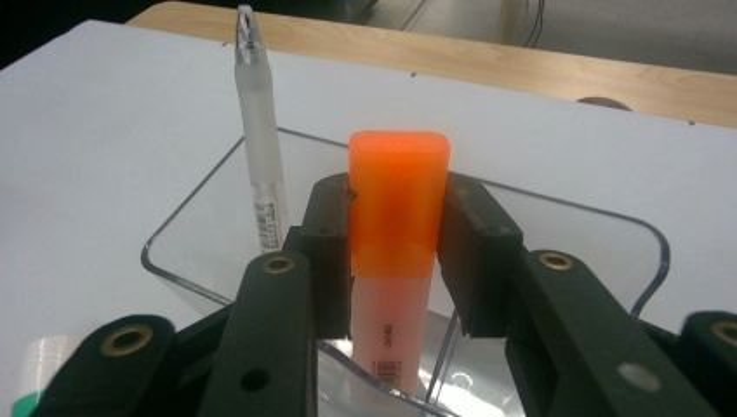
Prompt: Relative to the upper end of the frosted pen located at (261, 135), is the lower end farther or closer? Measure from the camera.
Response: Farther

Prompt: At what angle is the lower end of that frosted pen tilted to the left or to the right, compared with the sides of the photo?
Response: Right by 7°

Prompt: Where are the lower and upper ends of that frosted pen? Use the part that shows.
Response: (275, 249) and (245, 6)

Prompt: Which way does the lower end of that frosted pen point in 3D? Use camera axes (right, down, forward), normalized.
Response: x=0.01, y=0.91, z=0.41

